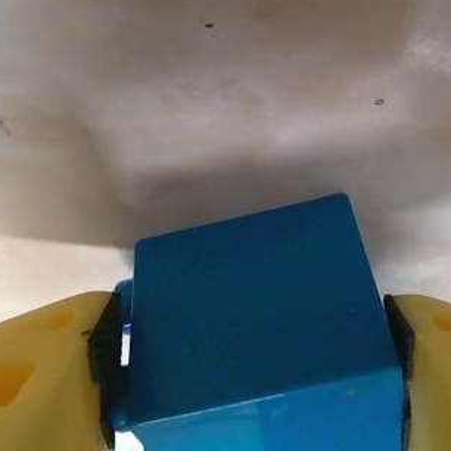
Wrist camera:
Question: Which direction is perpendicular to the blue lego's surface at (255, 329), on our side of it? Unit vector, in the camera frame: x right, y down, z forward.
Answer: (-0.21, -0.56, -0.80)

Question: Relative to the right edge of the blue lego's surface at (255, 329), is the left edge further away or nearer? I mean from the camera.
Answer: Further away.

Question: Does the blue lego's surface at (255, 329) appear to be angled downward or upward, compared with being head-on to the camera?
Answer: Upward.

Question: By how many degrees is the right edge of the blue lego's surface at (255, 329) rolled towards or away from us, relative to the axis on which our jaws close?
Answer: 10 degrees towards us.

